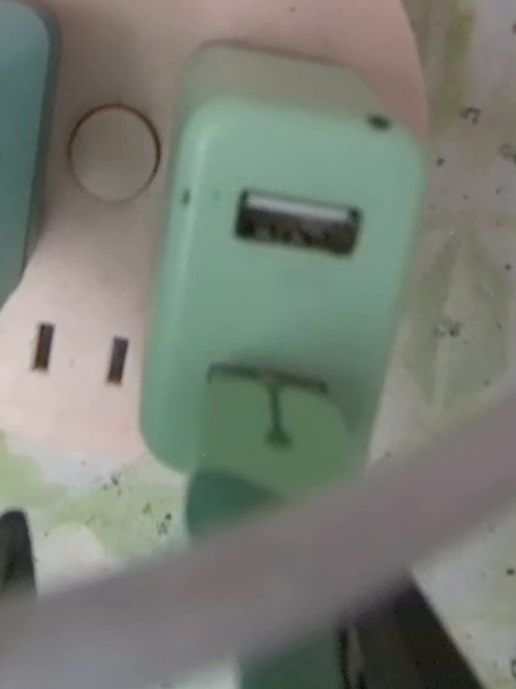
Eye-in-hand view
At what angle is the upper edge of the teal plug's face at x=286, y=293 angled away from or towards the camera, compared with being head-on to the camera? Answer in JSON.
{"direction": "towards", "degrees": 23}

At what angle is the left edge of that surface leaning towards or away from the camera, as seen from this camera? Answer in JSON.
{"direction": "towards", "degrees": 6}

